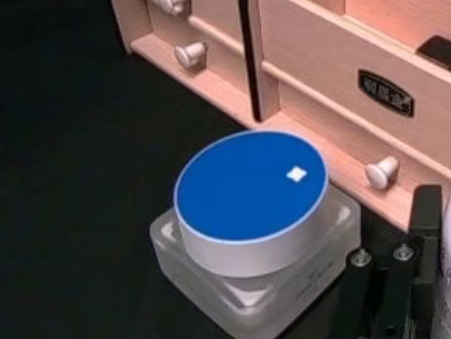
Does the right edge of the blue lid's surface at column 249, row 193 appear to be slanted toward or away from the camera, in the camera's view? Toward
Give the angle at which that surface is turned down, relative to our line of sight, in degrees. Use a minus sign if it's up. -42
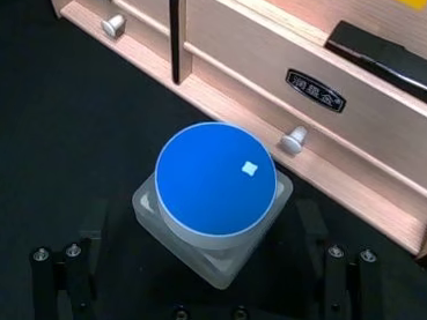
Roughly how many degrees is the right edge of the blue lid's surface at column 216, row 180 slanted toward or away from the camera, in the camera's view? Away by 2 degrees
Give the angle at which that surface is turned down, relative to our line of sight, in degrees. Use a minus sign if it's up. -23
